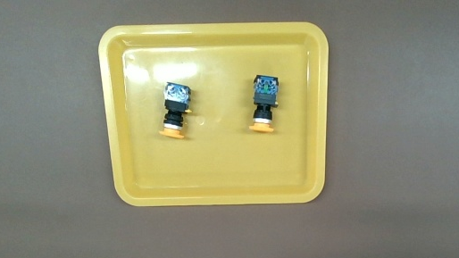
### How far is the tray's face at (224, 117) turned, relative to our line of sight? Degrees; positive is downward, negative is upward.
-1

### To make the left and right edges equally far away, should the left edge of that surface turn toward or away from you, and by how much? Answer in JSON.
{"turn": "toward", "degrees": 4}

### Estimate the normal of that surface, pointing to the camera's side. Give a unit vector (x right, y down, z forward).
[-0.06, 0.01, -1.00]

